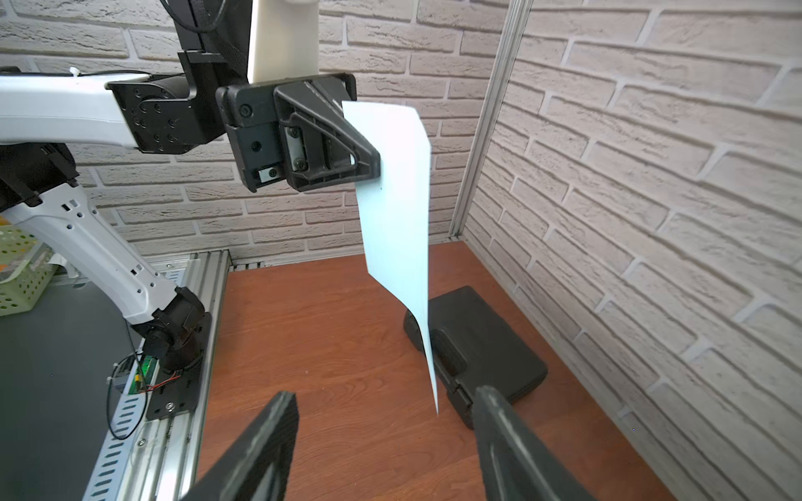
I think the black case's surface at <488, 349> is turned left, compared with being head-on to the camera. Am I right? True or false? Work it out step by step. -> Normal (right, down, forward): [0.11, -0.78, -0.62]
Result: False.
